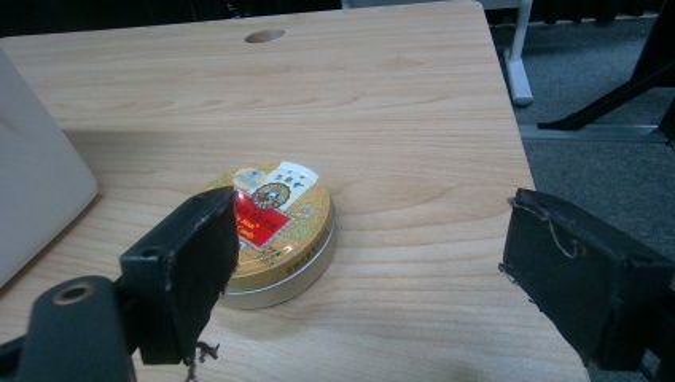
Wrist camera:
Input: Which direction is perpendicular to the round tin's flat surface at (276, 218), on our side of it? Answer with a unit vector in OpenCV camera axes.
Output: (-0.11, -0.74, -0.66)
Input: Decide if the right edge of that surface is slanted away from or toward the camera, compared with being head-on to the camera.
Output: toward
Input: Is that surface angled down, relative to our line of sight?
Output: no
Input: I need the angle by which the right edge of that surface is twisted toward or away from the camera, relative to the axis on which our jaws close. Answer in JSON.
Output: {"direction": "toward", "degrees": 7}
